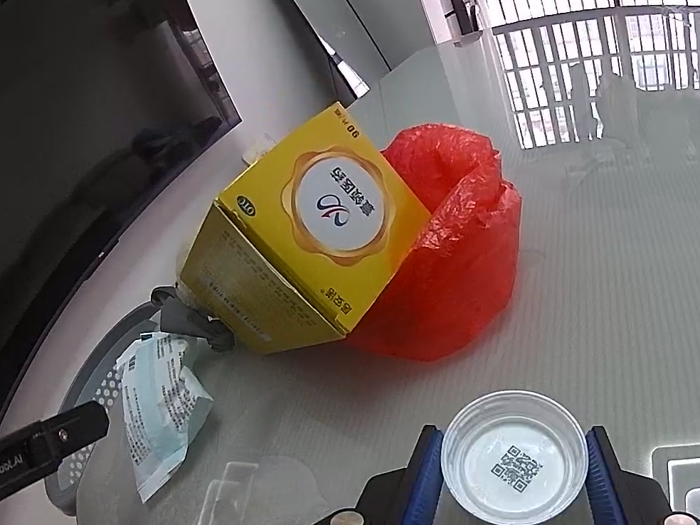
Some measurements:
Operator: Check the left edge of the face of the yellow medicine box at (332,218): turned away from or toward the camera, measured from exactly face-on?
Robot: toward
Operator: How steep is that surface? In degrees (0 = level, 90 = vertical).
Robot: 66°
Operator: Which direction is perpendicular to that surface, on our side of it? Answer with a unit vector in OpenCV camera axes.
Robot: [0.39, -0.21, -0.90]
